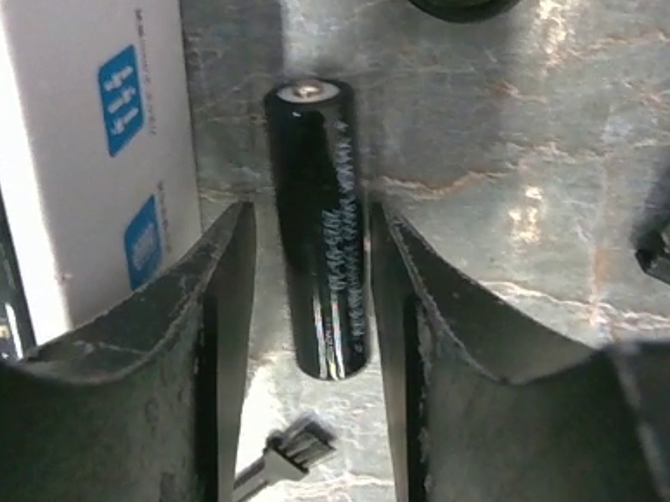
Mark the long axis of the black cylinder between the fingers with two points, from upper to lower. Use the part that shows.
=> (307, 77) and (336, 380)
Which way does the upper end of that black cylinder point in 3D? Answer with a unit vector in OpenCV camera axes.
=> x=-0.07, y=-0.84, z=-0.54
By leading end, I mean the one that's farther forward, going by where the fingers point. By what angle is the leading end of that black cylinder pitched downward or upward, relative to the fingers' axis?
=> Up by 63 degrees.
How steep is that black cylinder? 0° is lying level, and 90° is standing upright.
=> 0 degrees.
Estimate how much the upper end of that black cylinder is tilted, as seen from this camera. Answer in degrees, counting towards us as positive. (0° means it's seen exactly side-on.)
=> 32
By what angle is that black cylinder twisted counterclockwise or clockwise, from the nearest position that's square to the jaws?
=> CCW by 5 degrees.
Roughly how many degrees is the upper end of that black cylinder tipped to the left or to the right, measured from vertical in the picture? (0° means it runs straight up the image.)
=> Left by 6 degrees.
